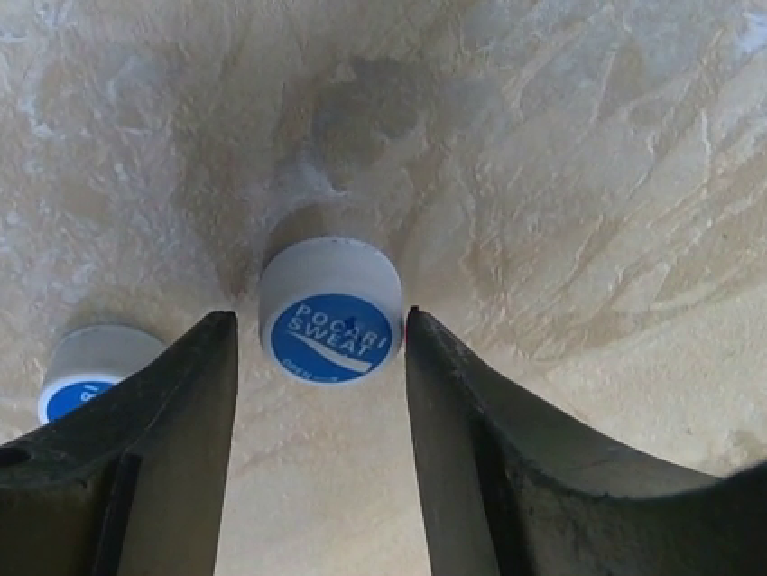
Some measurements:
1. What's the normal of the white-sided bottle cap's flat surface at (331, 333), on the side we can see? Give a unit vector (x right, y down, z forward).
[0.10, 0.57, -0.81]
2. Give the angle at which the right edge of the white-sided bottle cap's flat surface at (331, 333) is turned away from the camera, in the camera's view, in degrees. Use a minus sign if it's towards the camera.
3
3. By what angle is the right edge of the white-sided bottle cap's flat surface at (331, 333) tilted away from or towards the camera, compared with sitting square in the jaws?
2° away from the camera
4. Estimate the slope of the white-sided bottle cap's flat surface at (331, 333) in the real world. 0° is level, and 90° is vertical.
5°
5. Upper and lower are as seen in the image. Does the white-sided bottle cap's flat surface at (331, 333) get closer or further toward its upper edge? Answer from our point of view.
closer
